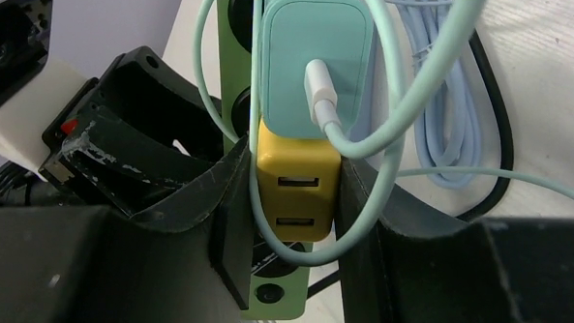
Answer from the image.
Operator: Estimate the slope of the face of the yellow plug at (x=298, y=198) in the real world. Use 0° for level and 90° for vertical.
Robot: 54 deg.
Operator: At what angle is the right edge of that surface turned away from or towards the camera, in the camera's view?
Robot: Towards by 2 deg.
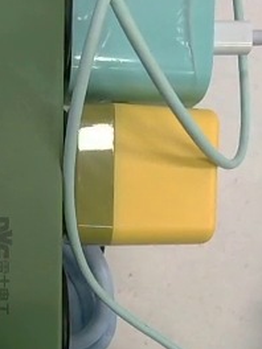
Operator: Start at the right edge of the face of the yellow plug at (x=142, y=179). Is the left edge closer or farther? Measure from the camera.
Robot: Closer.
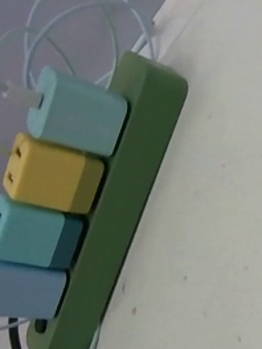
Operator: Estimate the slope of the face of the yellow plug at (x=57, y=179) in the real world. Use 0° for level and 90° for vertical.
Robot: 89 deg.
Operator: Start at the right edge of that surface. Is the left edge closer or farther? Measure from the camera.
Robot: Closer.
